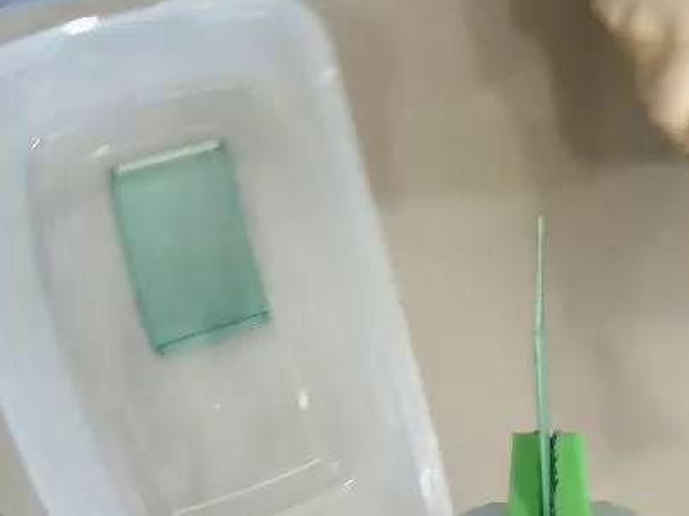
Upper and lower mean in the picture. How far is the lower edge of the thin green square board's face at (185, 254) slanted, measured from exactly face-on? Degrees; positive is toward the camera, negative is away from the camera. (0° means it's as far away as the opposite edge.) 0
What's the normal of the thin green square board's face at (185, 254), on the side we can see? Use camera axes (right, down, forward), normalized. (0.26, 0.01, -0.97)
